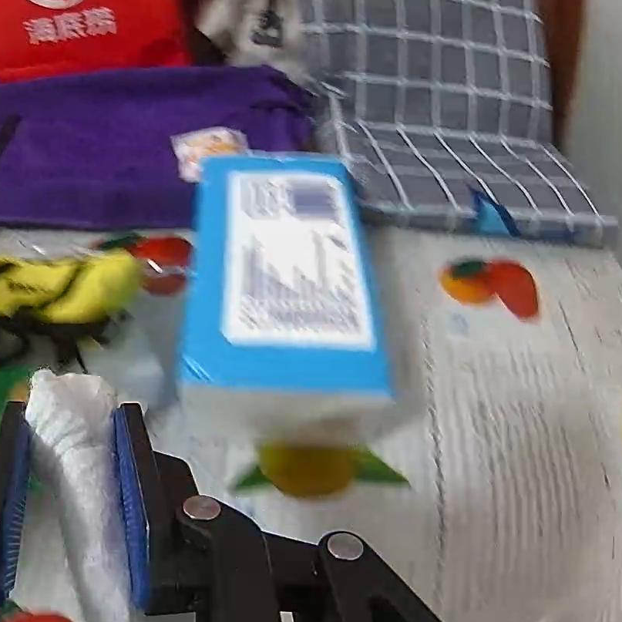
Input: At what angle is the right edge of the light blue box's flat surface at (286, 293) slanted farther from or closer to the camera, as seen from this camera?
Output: 7 degrees farther from the camera
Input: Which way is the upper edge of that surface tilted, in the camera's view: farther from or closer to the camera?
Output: farther from the camera
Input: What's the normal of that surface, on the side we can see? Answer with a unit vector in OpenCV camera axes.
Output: x=0.14, y=-0.62, z=-0.77
